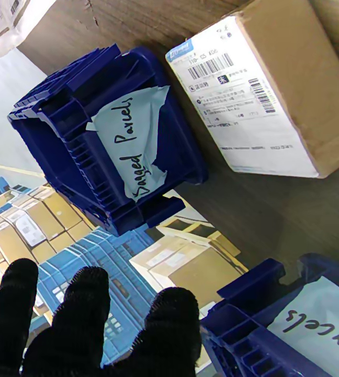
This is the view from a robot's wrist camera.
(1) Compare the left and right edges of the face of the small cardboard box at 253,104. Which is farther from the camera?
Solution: The left edge.
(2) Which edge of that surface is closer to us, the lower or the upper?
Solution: The upper edge.
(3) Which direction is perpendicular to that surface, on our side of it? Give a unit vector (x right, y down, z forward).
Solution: [-0.72, 0.55, -0.43]
